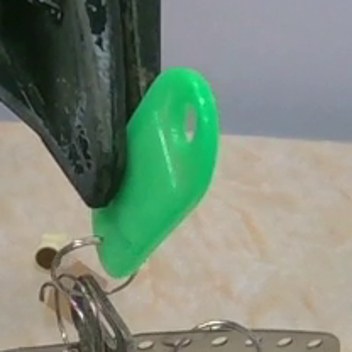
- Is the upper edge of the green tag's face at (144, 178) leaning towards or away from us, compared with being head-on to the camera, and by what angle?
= Towards by 2°.
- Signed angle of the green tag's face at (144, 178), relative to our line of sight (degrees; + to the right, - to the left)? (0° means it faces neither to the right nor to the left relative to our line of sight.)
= -63
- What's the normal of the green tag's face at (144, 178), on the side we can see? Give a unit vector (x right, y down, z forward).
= (-0.87, 0.01, -0.49)
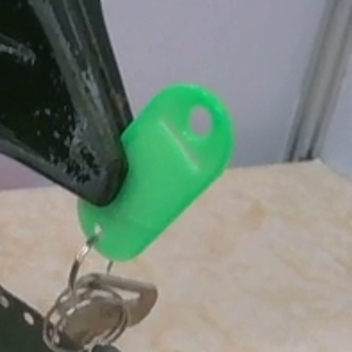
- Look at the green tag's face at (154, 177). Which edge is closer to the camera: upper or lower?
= Upper.
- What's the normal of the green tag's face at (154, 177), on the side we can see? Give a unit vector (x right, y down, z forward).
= (-0.59, 0.12, -0.80)
